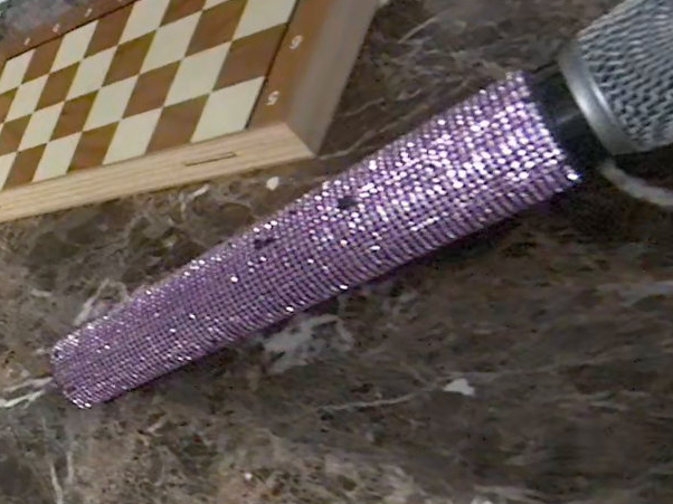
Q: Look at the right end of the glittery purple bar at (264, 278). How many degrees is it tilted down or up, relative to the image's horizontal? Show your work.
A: Ends: right (555, 127); left (59, 385)
Result: 27 deg up
